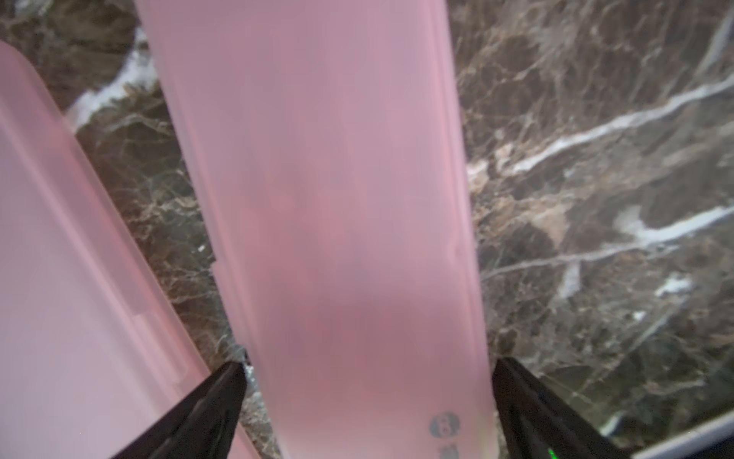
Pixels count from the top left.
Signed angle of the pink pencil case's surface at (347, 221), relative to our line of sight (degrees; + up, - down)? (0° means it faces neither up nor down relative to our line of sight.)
-9
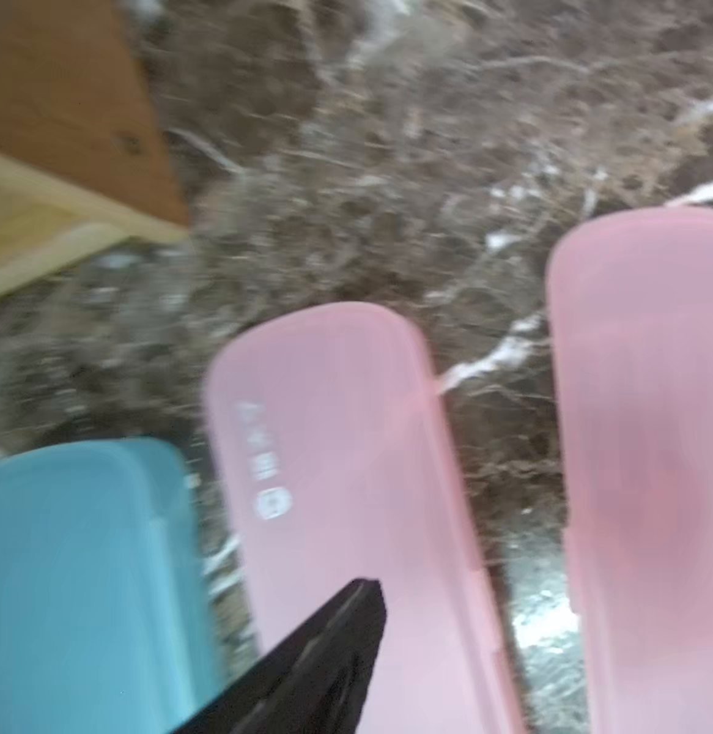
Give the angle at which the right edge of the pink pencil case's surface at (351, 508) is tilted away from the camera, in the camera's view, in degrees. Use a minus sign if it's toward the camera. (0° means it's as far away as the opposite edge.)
-29
